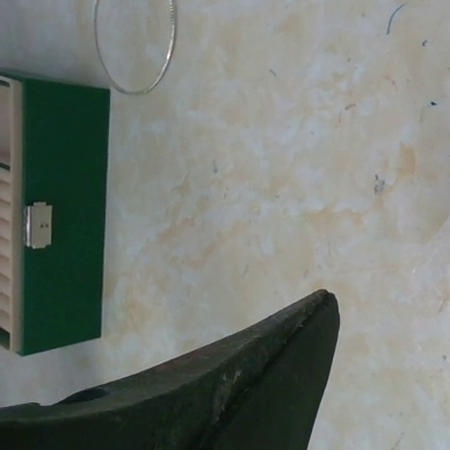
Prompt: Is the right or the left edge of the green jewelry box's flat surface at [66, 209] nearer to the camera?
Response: left

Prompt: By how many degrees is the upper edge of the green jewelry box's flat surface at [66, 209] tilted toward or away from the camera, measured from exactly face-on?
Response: toward by 13 degrees

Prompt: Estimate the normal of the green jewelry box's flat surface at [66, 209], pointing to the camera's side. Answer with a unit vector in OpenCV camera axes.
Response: (0.63, 0.22, -0.74)

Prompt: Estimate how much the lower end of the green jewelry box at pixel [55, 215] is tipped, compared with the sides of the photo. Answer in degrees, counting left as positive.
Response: 1

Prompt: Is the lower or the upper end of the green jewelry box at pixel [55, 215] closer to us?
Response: upper

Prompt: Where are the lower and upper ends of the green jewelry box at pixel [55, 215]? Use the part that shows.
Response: [51, 351] and [58, 79]

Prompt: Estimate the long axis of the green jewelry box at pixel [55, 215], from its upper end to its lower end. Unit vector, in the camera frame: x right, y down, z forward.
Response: (-0.08, 0.97, 0.22)

